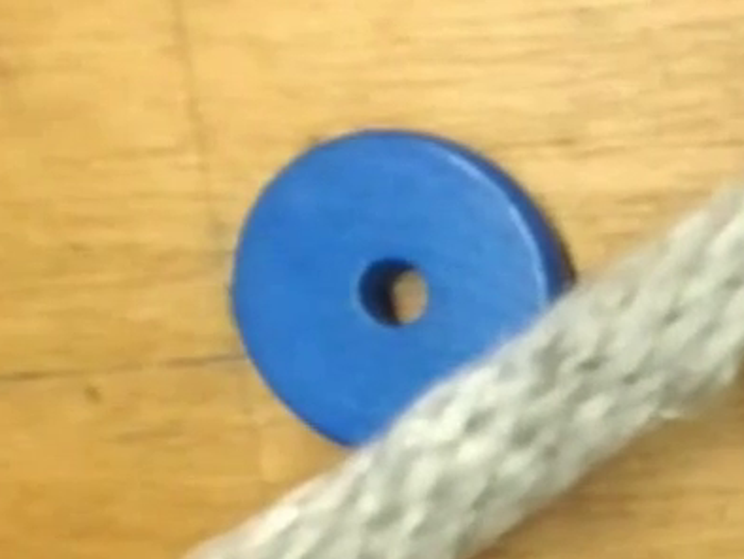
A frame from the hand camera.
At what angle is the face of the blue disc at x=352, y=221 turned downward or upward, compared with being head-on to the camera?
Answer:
up by 7°
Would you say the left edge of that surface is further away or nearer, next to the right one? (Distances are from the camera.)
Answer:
further away
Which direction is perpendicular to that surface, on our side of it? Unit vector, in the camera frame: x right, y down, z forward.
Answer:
x=-0.34, y=-0.07, z=-0.94
